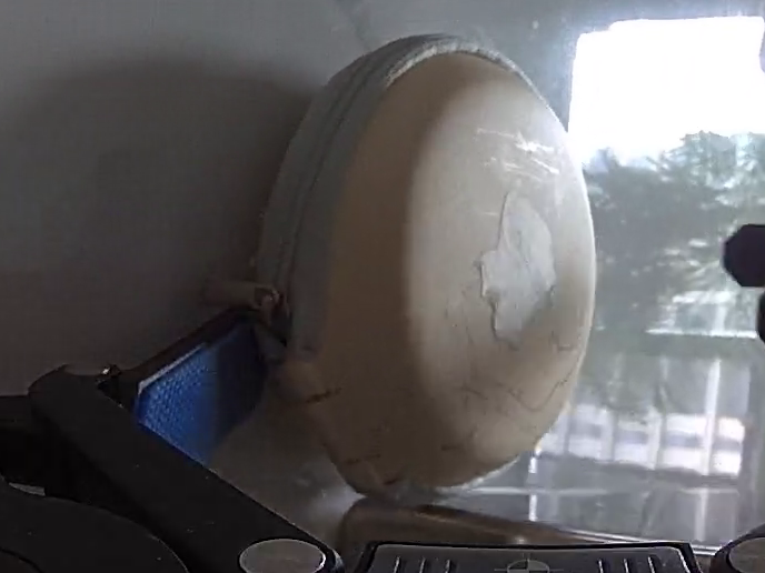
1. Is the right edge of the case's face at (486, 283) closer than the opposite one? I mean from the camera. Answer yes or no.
no
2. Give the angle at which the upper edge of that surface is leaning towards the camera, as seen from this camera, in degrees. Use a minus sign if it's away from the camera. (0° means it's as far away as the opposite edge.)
4
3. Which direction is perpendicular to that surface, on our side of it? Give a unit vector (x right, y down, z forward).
x=0.72, y=0.05, z=-0.69
